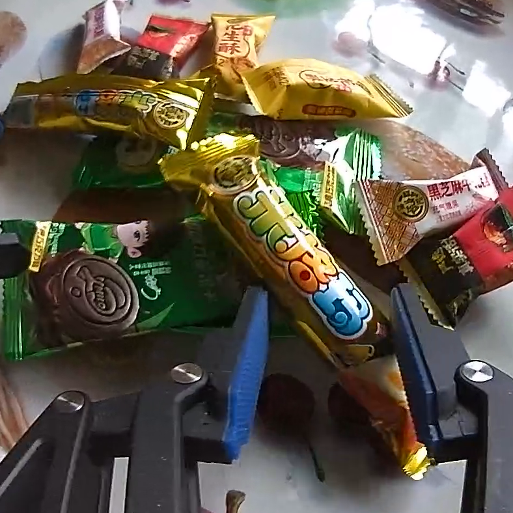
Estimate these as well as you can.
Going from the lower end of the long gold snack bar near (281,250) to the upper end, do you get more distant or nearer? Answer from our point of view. more distant
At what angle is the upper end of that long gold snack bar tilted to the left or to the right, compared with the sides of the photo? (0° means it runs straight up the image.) 39° left
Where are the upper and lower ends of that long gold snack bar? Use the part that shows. (192,134) and (375,361)
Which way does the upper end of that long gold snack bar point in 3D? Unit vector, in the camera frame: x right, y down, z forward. x=-0.60, y=-0.77, z=0.20
